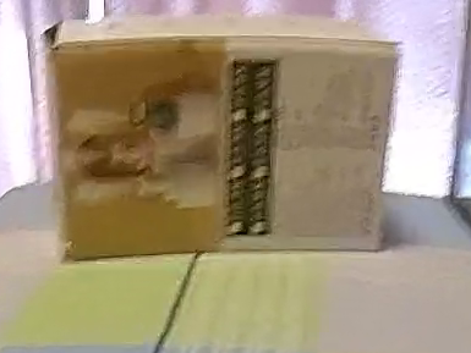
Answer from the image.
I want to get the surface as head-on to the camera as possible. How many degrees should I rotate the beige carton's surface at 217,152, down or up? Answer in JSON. {"turn": "up", "degrees": 14}
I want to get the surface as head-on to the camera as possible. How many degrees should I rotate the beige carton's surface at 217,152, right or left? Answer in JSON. {"turn": "left", "degrees": 8}
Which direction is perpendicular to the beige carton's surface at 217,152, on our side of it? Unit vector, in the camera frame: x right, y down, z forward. (0.15, 0.26, -0.95)
